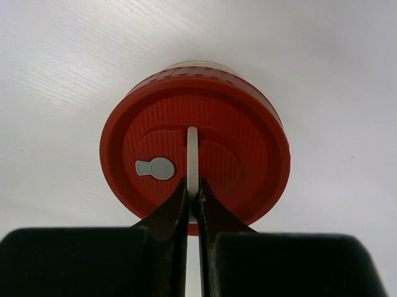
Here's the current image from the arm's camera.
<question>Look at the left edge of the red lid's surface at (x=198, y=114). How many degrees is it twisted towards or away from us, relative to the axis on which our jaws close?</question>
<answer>2 deg away from us</answer>
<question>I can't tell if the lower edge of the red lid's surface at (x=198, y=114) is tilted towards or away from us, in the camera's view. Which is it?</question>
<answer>Away from us</answer>
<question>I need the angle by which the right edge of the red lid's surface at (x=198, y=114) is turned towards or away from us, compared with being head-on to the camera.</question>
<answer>1 deg towards us</answer>
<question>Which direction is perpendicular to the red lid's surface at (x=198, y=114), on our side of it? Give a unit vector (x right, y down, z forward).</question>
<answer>x=-0.02, y=0.47, z=-0.88</answer>
